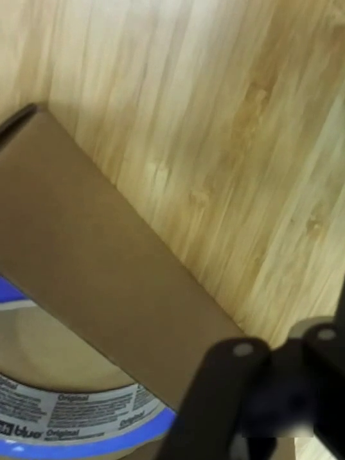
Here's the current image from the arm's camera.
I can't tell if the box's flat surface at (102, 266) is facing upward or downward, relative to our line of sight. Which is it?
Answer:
up
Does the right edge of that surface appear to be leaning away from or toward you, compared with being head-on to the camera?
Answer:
away
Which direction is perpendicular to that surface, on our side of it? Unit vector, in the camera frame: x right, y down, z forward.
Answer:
x=0.82, y=-0.30, z=-0.49
